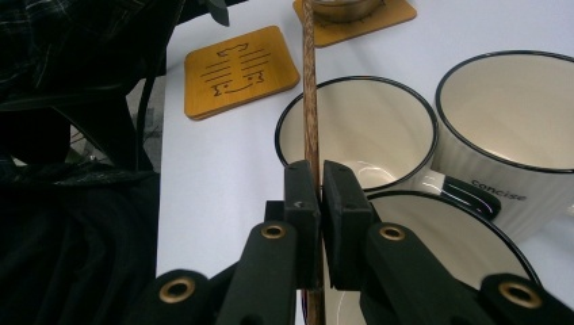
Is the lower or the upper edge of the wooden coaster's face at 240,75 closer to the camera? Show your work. Normal (right, down, forward): x=-0.21, y=-0.57, z=-0.79
Result: Lower.
